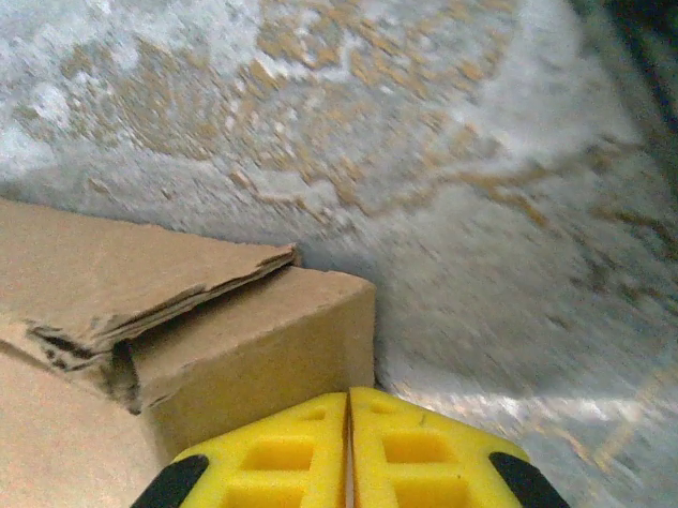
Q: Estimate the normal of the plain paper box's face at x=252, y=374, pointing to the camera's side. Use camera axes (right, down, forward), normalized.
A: [0.64, 0.26, -0.72]
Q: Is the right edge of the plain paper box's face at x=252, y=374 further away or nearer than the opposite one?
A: further away
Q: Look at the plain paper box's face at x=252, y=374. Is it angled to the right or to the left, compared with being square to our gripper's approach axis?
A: right
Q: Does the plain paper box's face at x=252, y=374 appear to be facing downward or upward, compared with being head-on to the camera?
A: down
